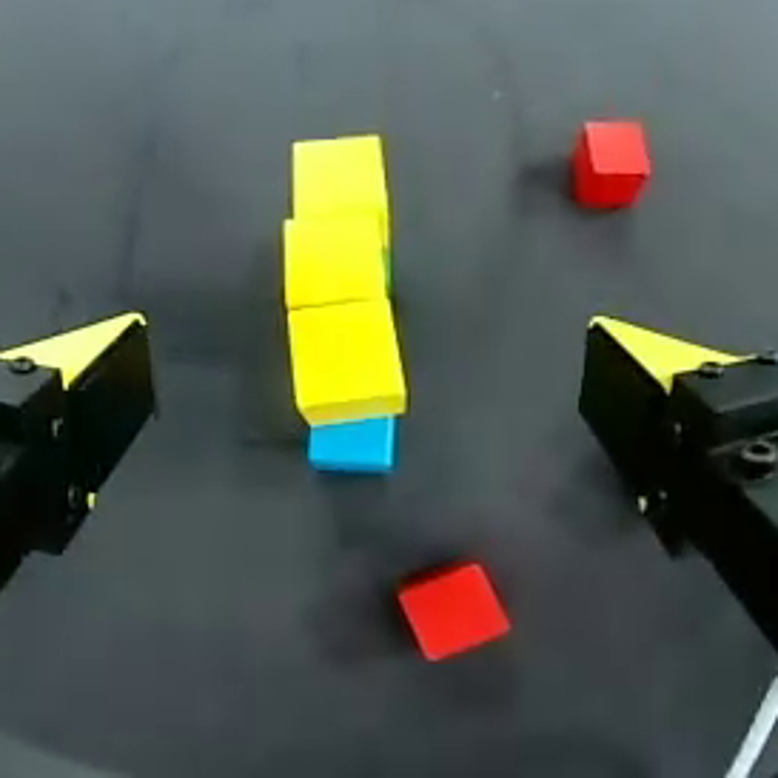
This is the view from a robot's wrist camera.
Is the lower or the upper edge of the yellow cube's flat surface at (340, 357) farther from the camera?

upper

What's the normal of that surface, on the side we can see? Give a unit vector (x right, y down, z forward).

(0.00, -0.24, -0.97)

